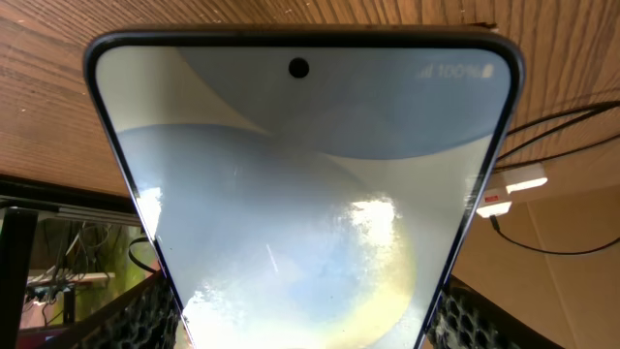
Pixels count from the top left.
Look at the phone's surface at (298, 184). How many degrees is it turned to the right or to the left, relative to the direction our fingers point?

to the left by 2 deg

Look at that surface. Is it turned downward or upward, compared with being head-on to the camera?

downward

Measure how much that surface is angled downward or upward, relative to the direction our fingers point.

downward by 6 deg

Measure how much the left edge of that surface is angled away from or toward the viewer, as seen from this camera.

away from the viewer by 4 deg

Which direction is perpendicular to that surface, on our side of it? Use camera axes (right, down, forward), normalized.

x=-0.03, y=0.53, z=-0.84

